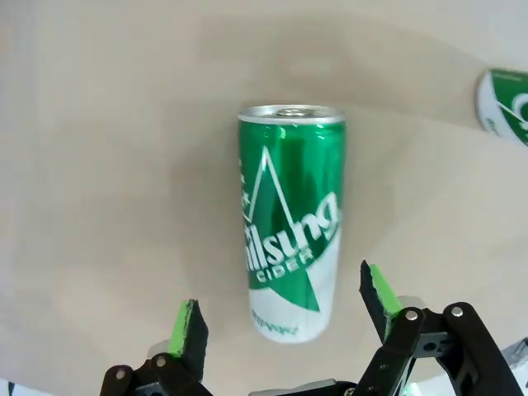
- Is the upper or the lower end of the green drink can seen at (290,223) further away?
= the lower end
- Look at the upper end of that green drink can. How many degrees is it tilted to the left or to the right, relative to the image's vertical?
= 0 degrees
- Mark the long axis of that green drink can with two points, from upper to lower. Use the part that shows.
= (288,104) and (290,342)
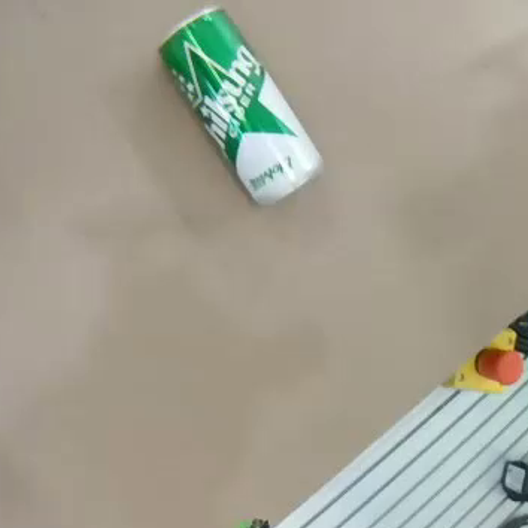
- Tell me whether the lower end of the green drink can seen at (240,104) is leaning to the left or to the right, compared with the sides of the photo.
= to the right
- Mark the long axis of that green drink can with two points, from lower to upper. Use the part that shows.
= (295,189) and (185,20)
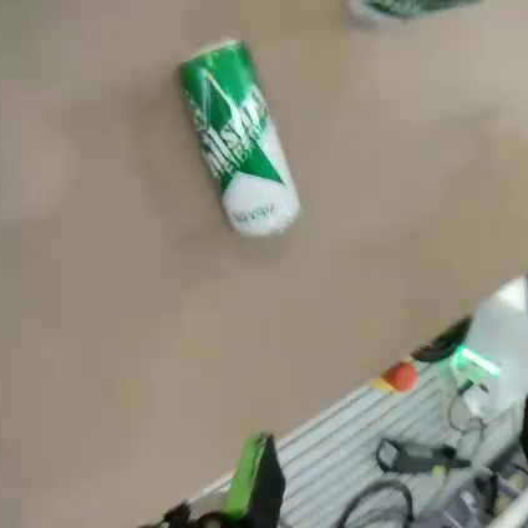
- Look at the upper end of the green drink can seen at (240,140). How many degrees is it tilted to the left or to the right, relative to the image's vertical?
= 18 degrees to the left
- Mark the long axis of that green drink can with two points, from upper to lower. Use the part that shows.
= (210,45) and (272,234)
